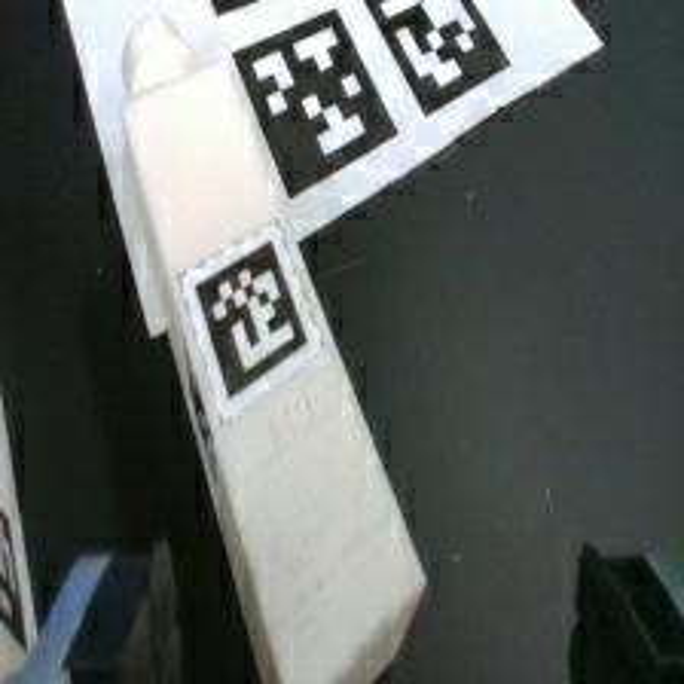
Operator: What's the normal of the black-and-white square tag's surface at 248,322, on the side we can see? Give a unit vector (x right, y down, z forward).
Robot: (0.11, -0.58, -0.81)
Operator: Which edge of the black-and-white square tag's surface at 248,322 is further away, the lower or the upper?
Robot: the upper edge
